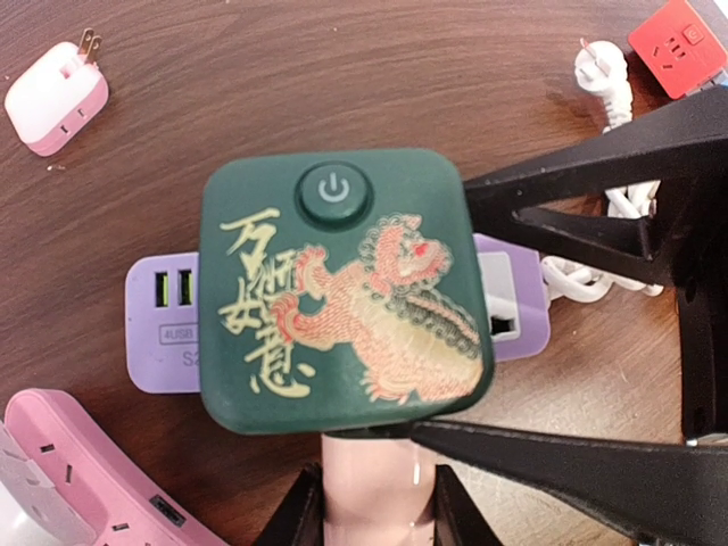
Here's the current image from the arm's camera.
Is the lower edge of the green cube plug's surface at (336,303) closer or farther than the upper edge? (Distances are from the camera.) Closer
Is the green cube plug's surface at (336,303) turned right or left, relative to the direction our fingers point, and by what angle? 9° right
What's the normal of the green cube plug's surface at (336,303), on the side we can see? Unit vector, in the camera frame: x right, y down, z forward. [0.09, -0.27, -0.96]
